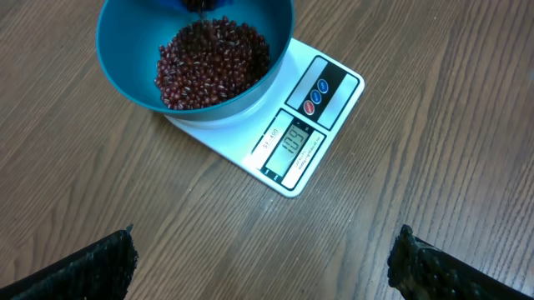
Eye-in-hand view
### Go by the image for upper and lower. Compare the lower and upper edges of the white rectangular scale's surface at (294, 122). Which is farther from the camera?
the upper edge

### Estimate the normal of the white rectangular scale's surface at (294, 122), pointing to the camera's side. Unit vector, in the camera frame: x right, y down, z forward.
[-0.01, -0.20, -0.98]

